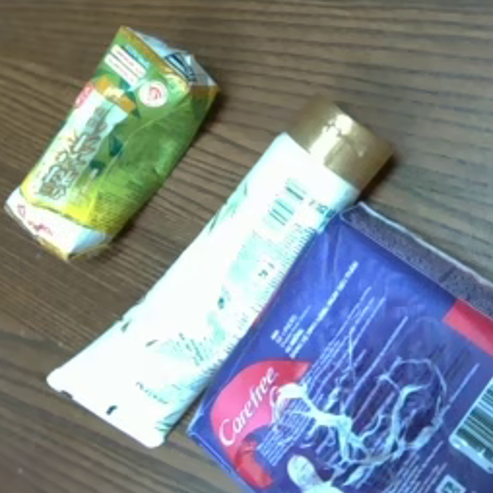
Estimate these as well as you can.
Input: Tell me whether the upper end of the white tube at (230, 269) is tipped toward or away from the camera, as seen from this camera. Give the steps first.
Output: Ends: upper (353, 116); lower (99, 431)
Axis, lower to upper (right, down, forward): x=0.61, y=-0.75, z=-0.27
Result: Toward
